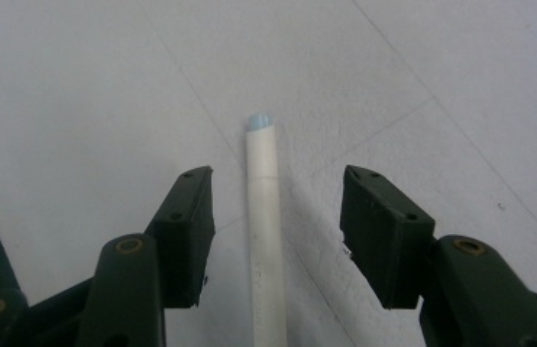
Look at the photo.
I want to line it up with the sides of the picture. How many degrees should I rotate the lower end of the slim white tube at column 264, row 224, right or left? turn it left by 3 degrees
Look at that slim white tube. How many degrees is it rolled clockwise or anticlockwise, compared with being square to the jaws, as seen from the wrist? anticlockwise by 3 degrees
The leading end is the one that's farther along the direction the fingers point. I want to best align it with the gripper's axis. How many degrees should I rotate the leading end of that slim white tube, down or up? turn it down by 61 degrees
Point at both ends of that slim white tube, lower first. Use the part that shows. column 270, row 346 and column 259, row 114
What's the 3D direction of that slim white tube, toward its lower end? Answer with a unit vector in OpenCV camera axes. x=0.05, y=0.98, z=-0.18
